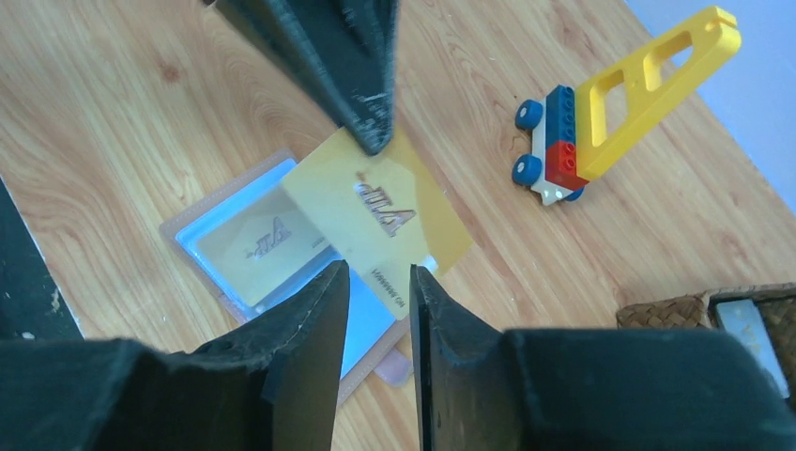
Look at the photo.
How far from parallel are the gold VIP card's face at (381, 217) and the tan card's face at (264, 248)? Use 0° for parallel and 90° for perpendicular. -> 30 degrees
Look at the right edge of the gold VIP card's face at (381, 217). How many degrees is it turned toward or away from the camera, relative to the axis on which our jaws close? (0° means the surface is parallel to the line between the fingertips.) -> 31 degrees away from the camera
